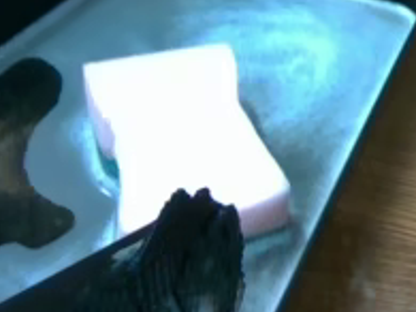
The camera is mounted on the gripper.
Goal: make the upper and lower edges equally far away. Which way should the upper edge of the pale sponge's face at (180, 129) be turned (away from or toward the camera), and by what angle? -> Turn it toward the camera by 47 deg.
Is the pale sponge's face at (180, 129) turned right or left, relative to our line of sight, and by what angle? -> Left by 6 deg.
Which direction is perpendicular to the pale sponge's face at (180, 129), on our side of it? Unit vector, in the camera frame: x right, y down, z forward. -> x=-0.06, y=-0.70, z=-0.71
